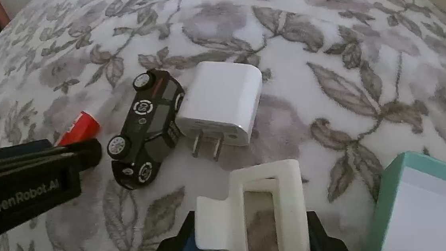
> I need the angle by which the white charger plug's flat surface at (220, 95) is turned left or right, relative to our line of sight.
14 degrees left
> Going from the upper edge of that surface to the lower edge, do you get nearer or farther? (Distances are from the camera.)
nearer
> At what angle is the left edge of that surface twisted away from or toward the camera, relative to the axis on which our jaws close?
6 degrees away
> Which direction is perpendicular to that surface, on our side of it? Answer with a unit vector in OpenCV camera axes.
(-0.19, -0.48, -0.85)
